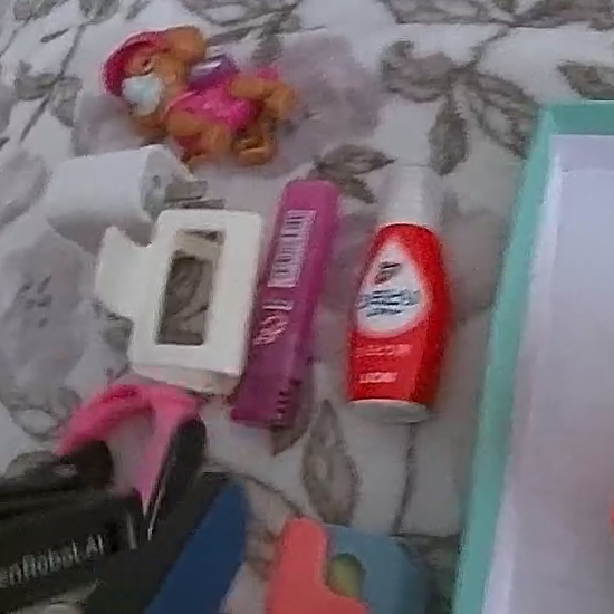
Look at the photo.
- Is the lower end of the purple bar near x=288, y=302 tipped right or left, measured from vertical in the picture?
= Left.
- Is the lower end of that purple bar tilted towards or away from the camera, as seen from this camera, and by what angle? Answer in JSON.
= {"direction": "towards", "degrees": 19}
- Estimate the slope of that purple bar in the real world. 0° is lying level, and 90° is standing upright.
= 0 degrees.
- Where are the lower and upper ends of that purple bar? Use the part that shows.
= x=265, y=430 and x=316, y=175
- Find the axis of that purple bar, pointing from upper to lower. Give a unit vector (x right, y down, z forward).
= [-0.18, 0.93, -0.32]
